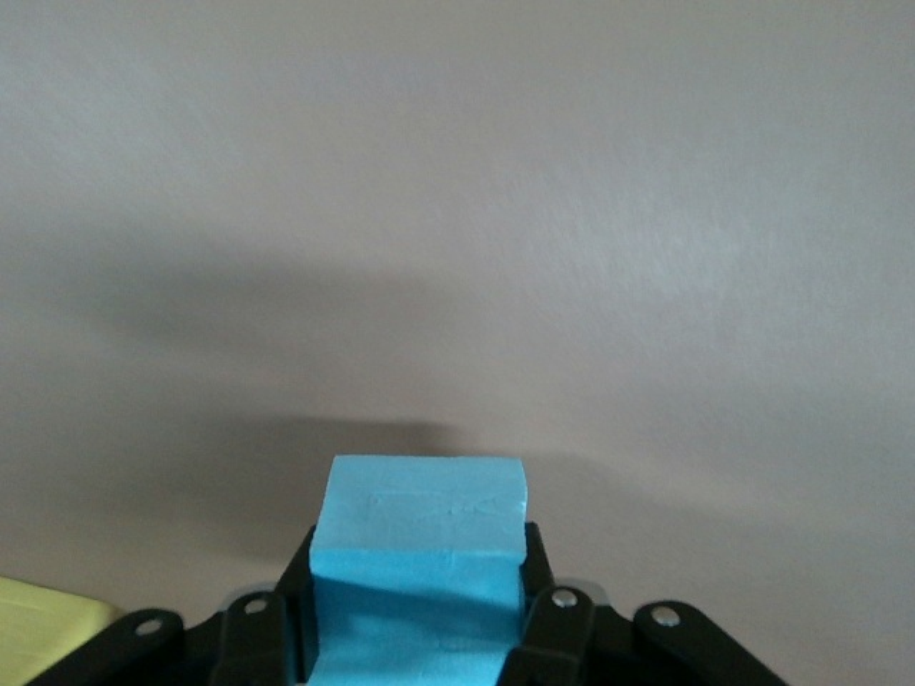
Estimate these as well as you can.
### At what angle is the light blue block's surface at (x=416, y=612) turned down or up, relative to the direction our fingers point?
down by 7 degrees

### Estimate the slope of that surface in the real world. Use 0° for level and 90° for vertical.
6 degrees

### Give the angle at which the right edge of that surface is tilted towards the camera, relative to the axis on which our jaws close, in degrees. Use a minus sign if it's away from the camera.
-1

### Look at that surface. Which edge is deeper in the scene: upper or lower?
lower

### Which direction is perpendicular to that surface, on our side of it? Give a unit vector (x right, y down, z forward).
[0.03, 0.23, -0.97]

